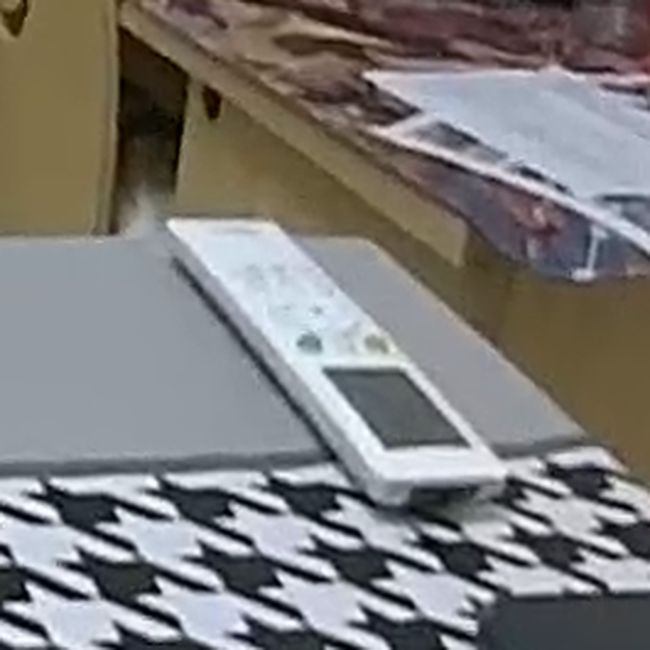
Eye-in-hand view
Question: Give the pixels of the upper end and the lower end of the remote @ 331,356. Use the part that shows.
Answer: 183,206 and 472,511

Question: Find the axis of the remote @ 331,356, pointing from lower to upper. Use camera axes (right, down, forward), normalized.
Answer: (-0.46, -0.44, 0.77)

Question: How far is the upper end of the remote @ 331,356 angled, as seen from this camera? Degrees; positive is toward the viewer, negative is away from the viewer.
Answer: -51

